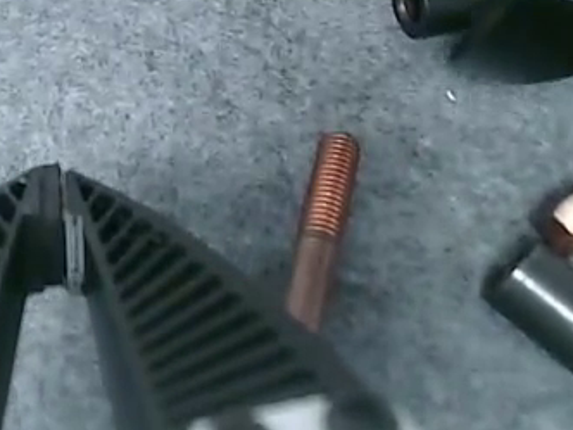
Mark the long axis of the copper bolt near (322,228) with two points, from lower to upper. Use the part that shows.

(302,326) and (342,133)

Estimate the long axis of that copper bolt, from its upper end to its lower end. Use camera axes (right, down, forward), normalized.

[-0.23, 0.86, -0.45]

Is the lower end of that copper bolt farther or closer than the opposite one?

Closer.

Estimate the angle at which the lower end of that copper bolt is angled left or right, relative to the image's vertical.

Left by 12 deg.

